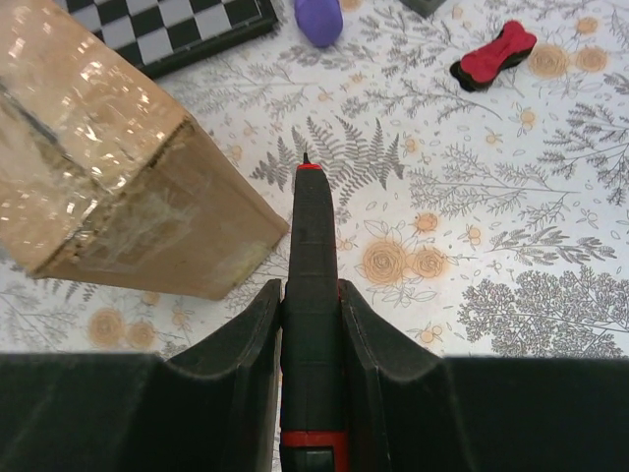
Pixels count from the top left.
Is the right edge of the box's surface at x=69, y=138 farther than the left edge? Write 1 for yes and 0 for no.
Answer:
0
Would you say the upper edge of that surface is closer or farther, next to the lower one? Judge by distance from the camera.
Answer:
Farther
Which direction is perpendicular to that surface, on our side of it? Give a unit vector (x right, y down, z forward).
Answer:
[-0.14, -0.22, -0.96]
